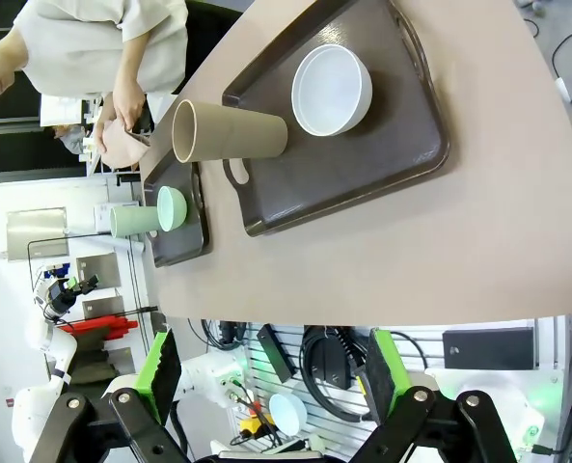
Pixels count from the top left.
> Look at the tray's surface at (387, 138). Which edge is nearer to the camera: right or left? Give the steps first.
Normal (right, down, forward): (-0.77, 0.10, -0.63)
Result: right
